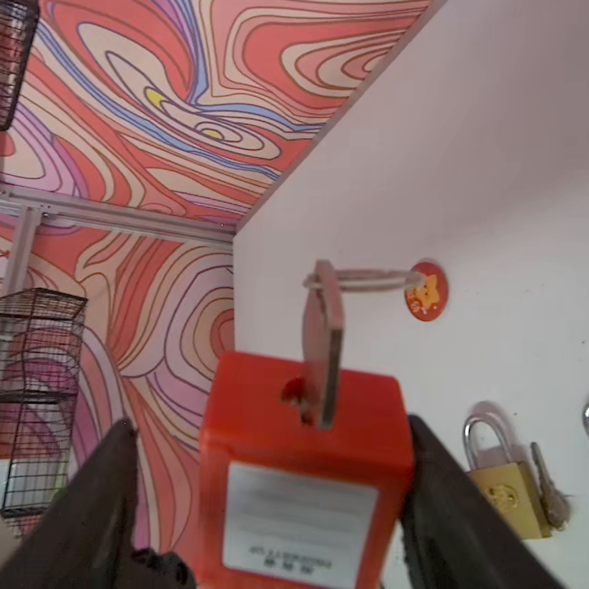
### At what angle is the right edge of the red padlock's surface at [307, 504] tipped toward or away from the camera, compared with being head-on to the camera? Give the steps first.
Normal (right, down, forward): (-0.01, 0.51, -0.86)
Result: 0°

